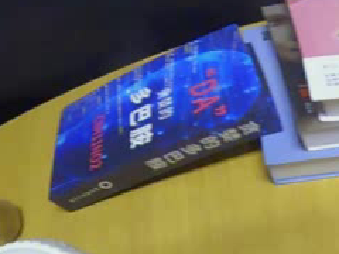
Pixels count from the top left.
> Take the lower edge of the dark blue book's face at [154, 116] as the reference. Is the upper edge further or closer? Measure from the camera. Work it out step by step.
Normal (right, down, forward): (-0.56, -0.58, -0.59)
Result: Further.
